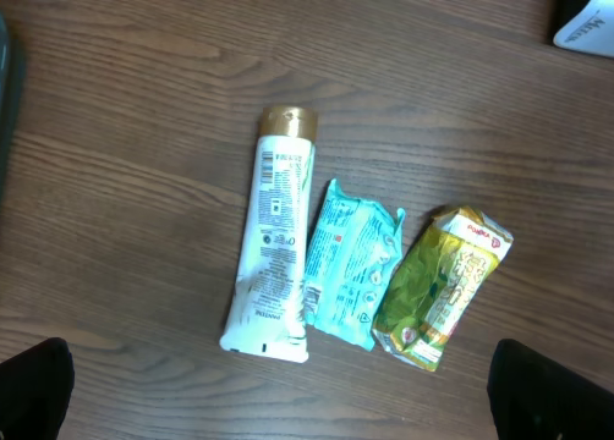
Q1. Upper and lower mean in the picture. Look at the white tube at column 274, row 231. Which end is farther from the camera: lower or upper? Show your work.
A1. Ends: lower column 259, row 357; upper column 289, row 106
Axis, upper to lower (right, down, forward): x=-0.13, y=0.99, z=0.09
Result: Lower.

